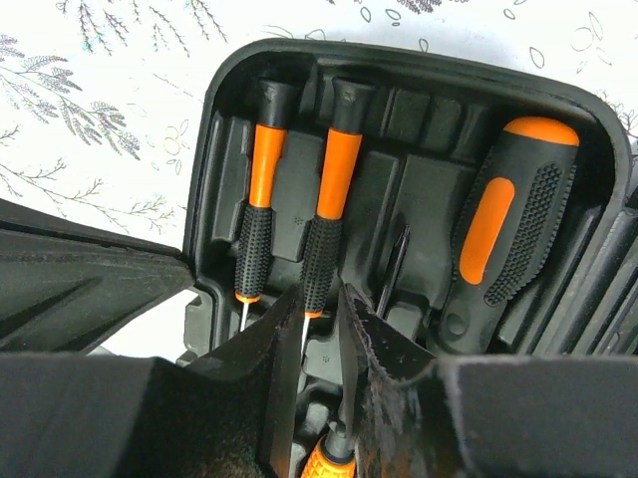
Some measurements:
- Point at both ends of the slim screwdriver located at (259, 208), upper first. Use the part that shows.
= (277, 81) and (242, 331)
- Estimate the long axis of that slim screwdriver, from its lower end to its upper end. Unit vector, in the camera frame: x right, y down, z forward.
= [0.19, -0.90, -0.38]
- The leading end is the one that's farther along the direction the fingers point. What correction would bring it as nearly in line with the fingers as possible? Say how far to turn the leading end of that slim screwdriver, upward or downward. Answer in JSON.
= {"turn": "down", "degrees": 63}
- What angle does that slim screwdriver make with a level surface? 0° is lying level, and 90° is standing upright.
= 0°
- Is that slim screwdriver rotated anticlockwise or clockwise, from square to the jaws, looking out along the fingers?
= clockwise
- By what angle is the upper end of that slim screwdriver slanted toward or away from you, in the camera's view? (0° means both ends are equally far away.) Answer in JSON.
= {"direction": "toward", "degrees": 22}
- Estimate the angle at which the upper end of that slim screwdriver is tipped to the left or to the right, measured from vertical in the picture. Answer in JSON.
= {"direction": "right", "degrees": 8}
